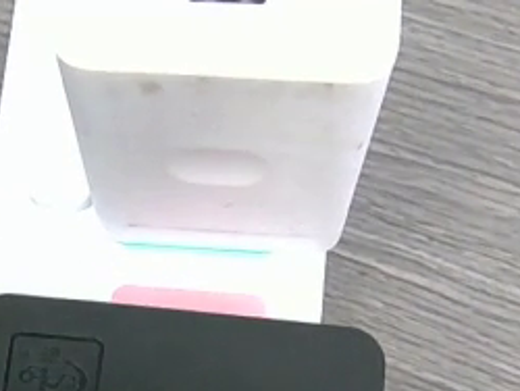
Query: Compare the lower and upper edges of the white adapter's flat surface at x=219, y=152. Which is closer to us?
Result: Upper
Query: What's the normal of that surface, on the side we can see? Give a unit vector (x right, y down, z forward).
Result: (-0.07, 0.86, -0.51)
